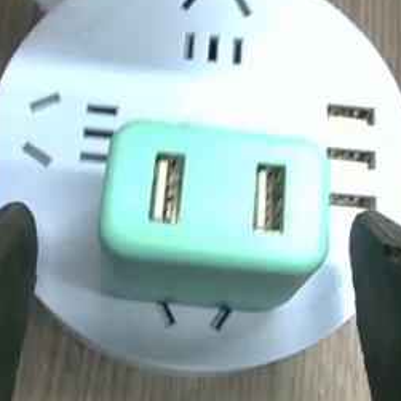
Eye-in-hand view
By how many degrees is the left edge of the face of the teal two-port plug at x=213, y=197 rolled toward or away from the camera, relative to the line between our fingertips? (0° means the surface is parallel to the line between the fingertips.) 4° toward
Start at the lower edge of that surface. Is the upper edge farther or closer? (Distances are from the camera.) Farther
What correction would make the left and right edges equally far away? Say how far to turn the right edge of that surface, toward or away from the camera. Turn it 5° toward the camera
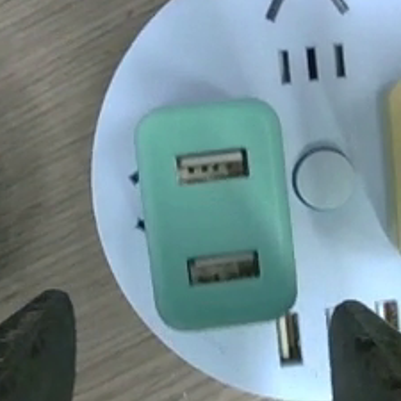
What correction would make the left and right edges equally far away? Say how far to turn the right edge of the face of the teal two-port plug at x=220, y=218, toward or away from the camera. Turn it 2° toward the camera
